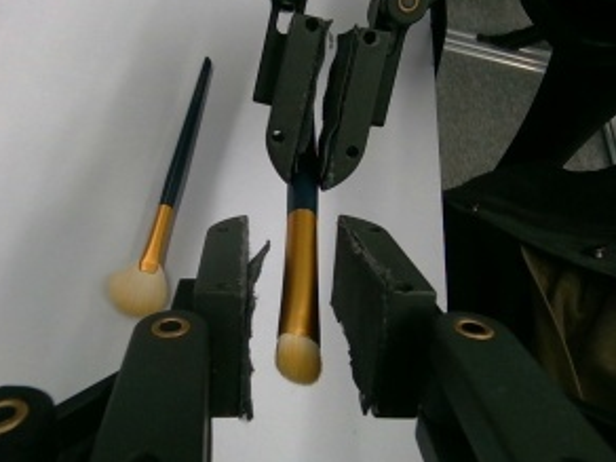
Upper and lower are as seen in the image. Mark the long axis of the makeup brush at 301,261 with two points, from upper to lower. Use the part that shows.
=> 304,144 and 297,382
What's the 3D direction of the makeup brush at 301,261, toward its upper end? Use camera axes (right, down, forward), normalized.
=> [0.01, -0.73, 0.69]
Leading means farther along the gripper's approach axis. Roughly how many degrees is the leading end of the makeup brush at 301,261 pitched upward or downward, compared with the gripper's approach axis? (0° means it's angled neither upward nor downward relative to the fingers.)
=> upward by 29 degrees
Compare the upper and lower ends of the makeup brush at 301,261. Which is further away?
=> the upper end
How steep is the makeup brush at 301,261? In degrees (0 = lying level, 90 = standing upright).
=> 16 degrees
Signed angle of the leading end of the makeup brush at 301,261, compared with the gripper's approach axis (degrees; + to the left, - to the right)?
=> -6
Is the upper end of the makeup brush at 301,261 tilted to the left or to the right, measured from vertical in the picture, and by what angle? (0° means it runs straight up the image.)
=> to the right by 2 degrees
